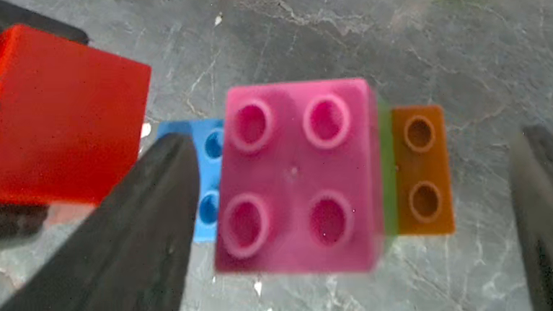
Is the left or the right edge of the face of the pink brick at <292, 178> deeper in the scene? the left edge
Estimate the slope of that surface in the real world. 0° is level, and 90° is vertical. 3 deg
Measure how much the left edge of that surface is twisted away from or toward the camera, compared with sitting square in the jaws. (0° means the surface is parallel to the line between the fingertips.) away from the camera by 7 deg
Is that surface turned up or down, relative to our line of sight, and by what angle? down by 2 deg
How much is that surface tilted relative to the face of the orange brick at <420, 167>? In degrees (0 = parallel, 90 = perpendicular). 13 deg
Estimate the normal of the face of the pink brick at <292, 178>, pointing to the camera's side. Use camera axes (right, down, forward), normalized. x=-0.25, y=-0.01, z=-0.97
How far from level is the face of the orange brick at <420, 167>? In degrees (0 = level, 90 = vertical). 15 deg
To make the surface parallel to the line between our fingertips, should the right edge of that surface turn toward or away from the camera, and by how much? turn it away from the camera by 3 deg
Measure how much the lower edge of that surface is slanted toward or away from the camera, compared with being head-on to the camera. away from the camera by 14 deg
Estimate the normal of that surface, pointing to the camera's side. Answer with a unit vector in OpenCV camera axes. x=-0.20, y=0.22, z=-0.96
